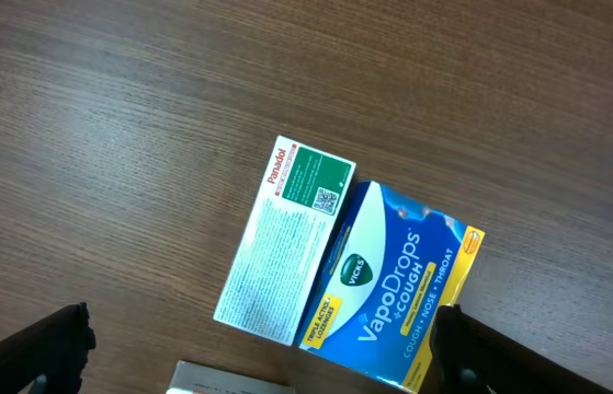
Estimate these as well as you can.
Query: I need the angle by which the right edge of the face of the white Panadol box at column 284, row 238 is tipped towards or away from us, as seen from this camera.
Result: 3 deg away
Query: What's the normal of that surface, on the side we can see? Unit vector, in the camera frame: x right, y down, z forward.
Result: [0.12, -0.05, -0.99]
